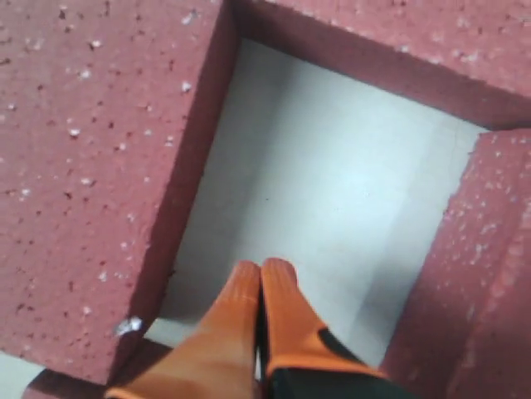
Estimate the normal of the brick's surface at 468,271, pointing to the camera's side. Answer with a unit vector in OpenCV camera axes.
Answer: x=-0.93, y=-0.36, z=-0.01
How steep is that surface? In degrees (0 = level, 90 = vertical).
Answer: 89 deg
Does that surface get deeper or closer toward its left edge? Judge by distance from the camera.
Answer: deeper
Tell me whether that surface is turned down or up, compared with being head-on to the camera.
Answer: up
